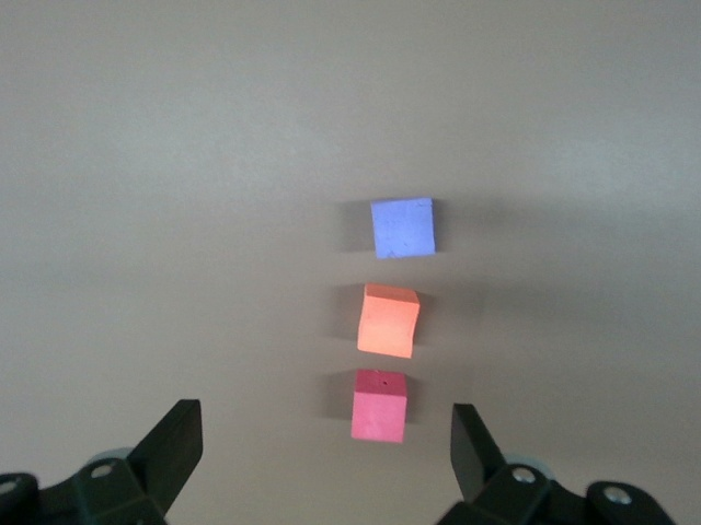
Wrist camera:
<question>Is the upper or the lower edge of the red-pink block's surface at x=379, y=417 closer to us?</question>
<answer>The upper edge.</answer>
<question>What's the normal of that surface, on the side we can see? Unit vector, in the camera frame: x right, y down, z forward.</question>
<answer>(-0.06, 0.17, -0.98)</answer>
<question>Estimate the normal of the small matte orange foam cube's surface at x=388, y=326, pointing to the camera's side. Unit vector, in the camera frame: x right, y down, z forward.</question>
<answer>(-0.05, 0.17, -0.98)</answer>
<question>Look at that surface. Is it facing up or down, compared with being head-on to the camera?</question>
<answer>Down.</answer>
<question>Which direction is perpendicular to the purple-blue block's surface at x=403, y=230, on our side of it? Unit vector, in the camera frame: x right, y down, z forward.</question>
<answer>(-0.02, 0.20, -0.98)</answer>
